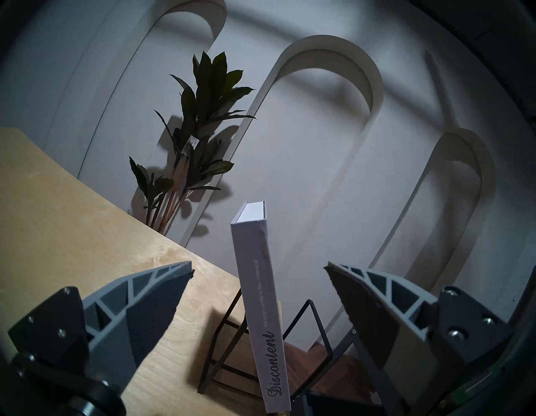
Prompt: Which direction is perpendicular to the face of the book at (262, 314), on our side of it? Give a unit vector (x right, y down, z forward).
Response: (-0.01, 0.15, -0.99)

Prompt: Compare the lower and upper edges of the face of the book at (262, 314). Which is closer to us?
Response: the upper edge

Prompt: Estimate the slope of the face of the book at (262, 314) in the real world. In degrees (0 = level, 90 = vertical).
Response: 89°

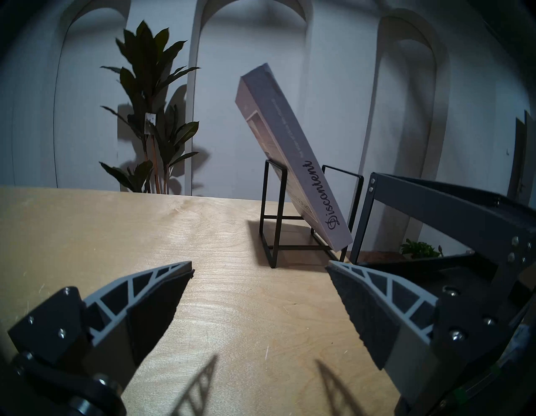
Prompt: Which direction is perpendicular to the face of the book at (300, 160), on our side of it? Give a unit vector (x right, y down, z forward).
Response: (0.14, 0.34, -0.93)

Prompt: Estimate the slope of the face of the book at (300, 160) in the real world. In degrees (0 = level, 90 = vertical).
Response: 90°

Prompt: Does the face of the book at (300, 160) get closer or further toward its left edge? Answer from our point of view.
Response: closer

